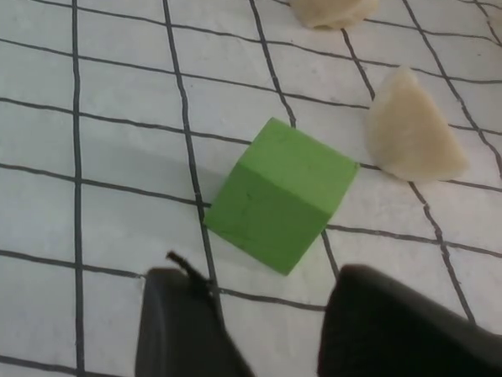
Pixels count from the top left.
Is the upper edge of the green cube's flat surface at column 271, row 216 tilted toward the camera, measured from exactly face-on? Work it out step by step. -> Normal (right, down, forward): (-0.32, 0.53, -0.78)
Result: yes
